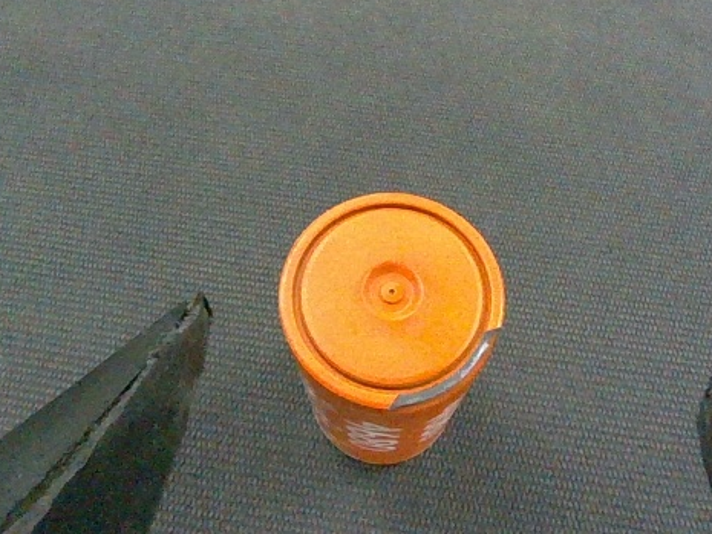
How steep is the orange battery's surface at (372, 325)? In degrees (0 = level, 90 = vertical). 2°.
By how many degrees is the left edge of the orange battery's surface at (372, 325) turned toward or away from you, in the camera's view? 0°.
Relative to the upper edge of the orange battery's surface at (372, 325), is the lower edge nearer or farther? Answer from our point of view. Nearer.
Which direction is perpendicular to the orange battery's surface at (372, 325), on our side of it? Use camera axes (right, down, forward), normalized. (-0.02, -0.43, -0.90)
